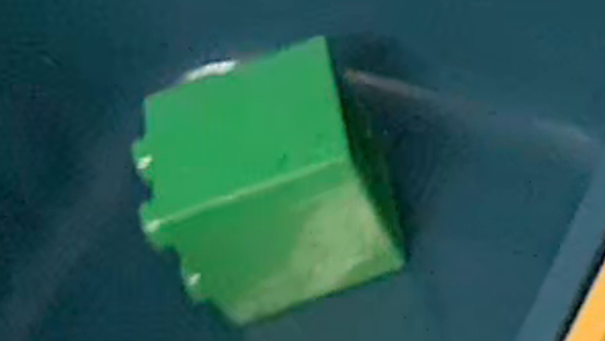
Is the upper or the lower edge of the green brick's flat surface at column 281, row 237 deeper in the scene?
the lower edge
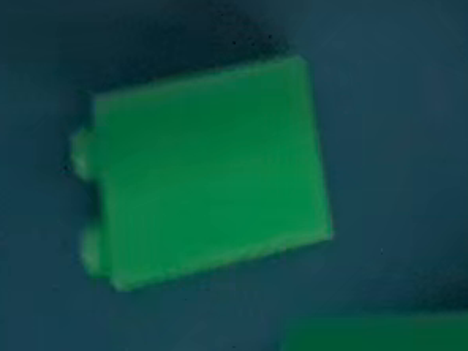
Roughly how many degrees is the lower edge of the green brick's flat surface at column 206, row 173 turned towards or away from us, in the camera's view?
towards us by 3 deg
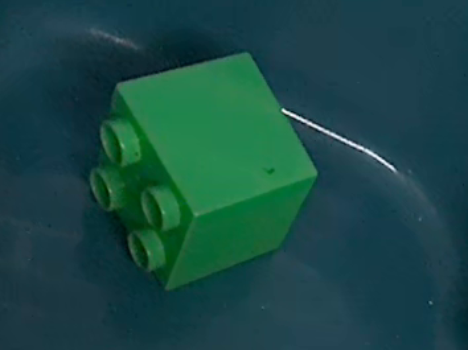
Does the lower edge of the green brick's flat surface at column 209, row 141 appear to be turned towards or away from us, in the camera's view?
towards us
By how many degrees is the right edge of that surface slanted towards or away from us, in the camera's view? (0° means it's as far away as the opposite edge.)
away from us by 20 deg
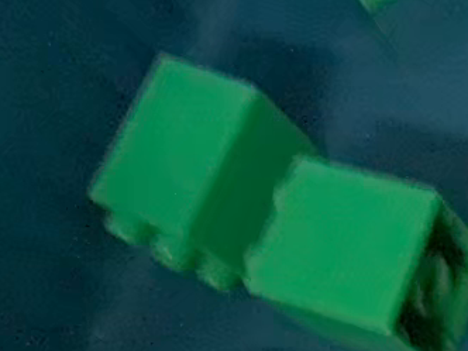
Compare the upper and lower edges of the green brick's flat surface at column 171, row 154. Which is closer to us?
the lower edge
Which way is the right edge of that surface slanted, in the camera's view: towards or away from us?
towards us
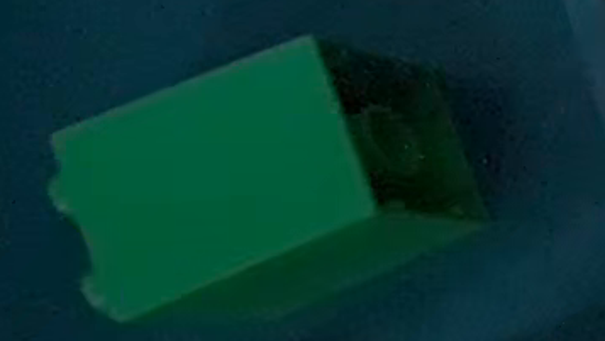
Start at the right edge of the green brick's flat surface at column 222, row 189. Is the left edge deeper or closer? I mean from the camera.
deeper
